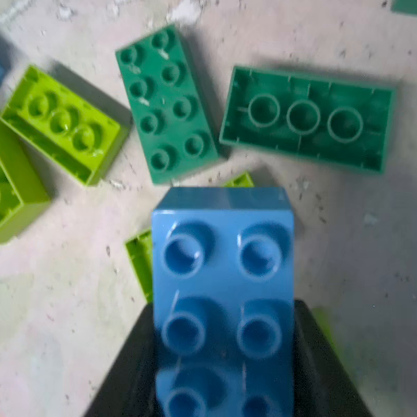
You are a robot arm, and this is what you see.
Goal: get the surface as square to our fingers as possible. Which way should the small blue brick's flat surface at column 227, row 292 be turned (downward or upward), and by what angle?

Turn it 28° downward

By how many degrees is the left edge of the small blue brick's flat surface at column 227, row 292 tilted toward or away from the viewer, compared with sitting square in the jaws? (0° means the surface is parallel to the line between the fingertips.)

3° away from the viewer

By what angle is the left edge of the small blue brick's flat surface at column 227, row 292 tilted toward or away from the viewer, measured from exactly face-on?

2° away from the viewer

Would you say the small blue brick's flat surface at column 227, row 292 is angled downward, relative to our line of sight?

Yes

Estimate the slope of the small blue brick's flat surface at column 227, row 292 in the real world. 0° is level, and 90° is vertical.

13°

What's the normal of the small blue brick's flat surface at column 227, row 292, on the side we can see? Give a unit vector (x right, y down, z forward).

x=-0.08, y=0.20, z=-0.98

